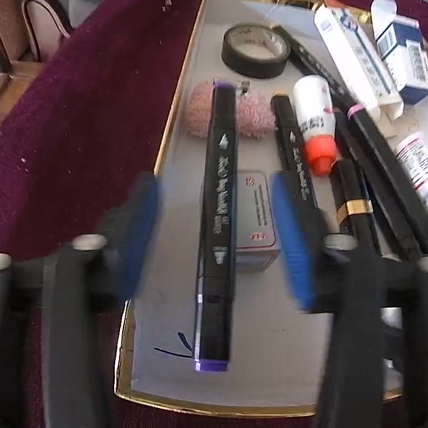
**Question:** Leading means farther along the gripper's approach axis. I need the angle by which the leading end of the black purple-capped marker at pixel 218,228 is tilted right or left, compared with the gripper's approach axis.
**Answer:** right by 4 degrees

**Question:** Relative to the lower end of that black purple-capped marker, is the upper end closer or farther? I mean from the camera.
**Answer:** farther

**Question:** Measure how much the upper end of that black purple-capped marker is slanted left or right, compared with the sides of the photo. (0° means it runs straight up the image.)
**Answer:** right by 3 degrees

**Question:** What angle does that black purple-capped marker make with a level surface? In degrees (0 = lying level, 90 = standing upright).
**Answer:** 1 degree

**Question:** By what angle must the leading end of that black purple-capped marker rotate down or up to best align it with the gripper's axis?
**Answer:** turn it down by 29 degrees

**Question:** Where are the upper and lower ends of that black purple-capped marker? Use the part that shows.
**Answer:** 224,83 and 210,371

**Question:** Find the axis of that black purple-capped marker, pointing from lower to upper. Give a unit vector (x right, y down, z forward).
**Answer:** [0.05, -0.90, 0.43]

